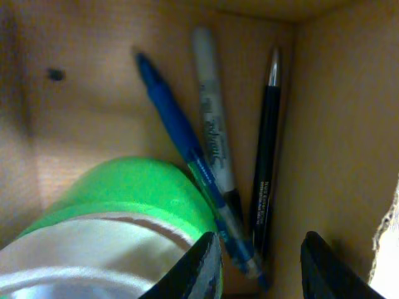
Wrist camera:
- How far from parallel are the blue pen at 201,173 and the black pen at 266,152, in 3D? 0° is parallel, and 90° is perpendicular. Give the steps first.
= Ends: lower 263,290; upper 138,53
Axis, upper to lower (right, down, forward): [0.44, 0.88, 0.17]
Other ends: upper 276,48; lower 256,257
Other axis, lower to upper: [0.02, -0.95, -0.30]
Result: 28 degrees
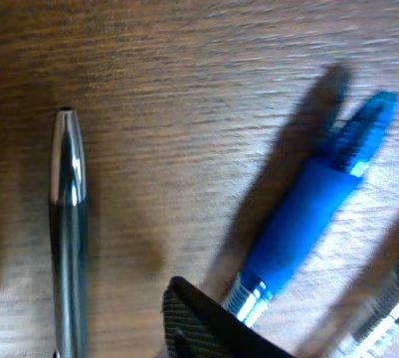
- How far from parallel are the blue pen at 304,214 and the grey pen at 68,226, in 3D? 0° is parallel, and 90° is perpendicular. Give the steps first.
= Ends: upper 386,91; lower 236,317
Axis, lower to upper (right, down, forward): [0.34, -0.85, -0.41]
Other ends: upper 68,107; lower 68,357
Other axis, lower to upper: [0.19, -0.87, -0.45]
Result: 9 degrees
